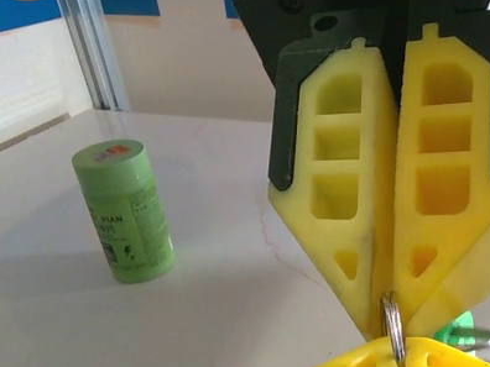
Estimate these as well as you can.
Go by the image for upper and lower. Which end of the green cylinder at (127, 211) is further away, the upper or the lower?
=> The lower end
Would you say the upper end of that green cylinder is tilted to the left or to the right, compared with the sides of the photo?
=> To the left
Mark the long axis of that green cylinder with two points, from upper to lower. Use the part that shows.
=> (108, 141) and (146, 280)
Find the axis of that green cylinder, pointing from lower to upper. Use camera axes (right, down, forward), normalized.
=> [-0.12, -0.89, -0.45]
